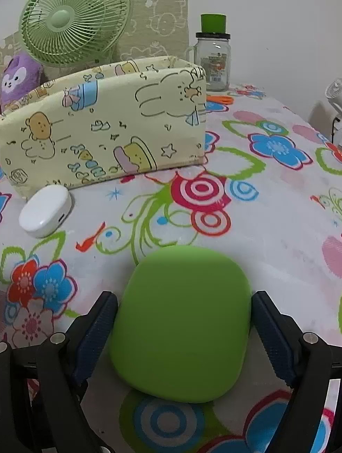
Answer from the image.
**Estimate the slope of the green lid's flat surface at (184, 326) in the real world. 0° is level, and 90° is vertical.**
1°

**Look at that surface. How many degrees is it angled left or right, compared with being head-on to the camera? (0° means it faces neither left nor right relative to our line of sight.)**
2° left

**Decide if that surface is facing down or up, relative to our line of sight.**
up

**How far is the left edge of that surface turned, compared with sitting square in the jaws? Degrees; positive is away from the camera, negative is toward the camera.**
2

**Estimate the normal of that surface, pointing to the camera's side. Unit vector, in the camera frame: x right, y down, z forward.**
[-0.08, -0.63, -0.78]

